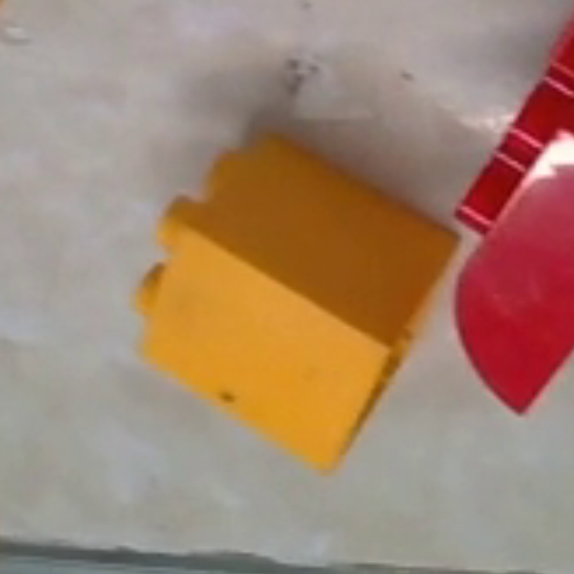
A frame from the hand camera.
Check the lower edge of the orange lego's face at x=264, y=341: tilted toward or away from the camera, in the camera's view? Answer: away
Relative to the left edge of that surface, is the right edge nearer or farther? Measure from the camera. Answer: nearer
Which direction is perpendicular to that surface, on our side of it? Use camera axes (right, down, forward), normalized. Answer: (-0.44, 0.52, -0.73)
